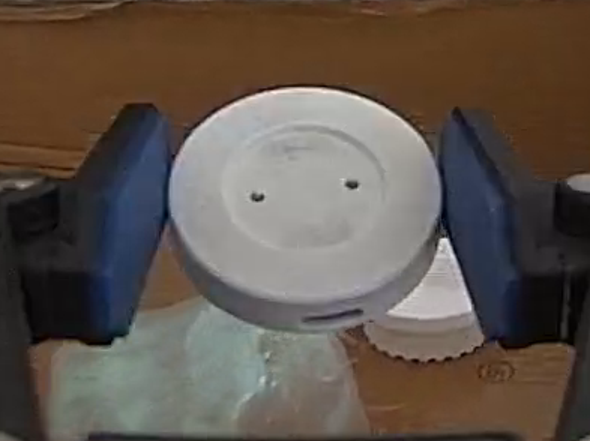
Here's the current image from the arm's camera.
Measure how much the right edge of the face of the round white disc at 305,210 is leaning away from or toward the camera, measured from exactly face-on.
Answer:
1° toward
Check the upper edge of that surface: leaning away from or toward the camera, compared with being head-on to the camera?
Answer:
Away
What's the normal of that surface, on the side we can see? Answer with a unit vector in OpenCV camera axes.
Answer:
(-0.02, -0.41, -0.91)
